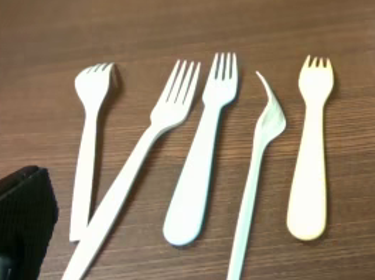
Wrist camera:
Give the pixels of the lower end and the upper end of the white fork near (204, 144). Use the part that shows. (177, 245) and (229, 53)
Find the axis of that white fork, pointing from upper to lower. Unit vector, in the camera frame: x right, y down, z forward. x=-0.22, y=0.76, z=-0.61
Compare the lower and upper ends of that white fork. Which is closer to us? The lower end.
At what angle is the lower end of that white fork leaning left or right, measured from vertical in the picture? 15 degrees left.
